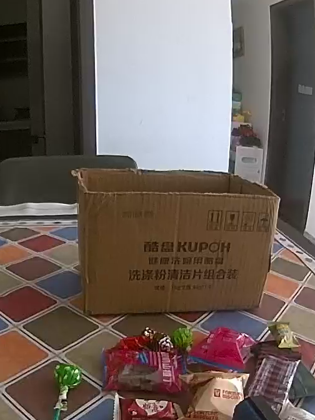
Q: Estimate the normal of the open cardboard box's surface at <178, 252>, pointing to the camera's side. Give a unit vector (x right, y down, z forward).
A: x=0.20, y=0.29, z=-0.94
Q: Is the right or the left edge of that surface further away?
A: the right edge
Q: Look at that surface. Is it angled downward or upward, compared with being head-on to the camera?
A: downward
